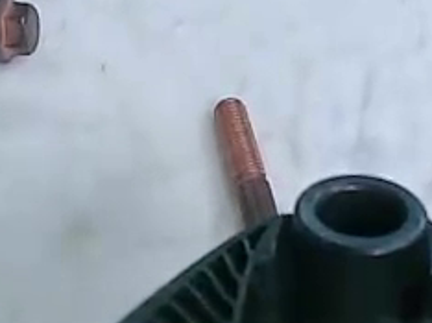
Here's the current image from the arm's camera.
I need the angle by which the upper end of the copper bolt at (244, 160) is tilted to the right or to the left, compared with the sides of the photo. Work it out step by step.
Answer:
Ends: upper (224, 98); lower (263, 223)
Result: To the left by 18°
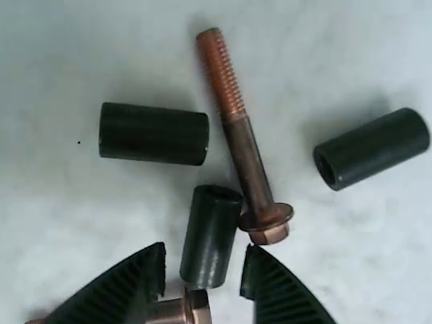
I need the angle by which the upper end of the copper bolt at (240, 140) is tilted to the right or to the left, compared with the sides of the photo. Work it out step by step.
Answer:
Ends: upper (205, 30); lower (273, 243)
Result: To the left by 18°
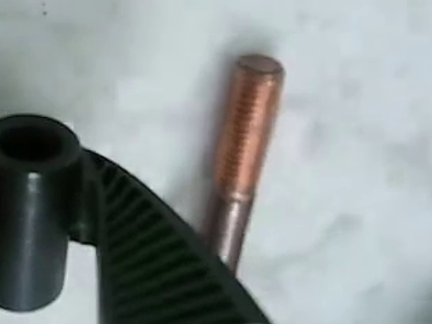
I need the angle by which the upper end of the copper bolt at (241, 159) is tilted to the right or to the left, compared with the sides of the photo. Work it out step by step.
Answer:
Ends: upper (263, 55); lower (218, 266)
Result: To the right by 12°
